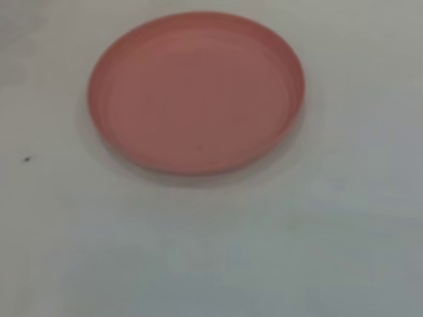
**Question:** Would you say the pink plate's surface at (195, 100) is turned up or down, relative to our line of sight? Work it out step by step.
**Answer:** Normal (right, down, forward): x=-0.07, y=-0.61, z=-0.79
Result: up

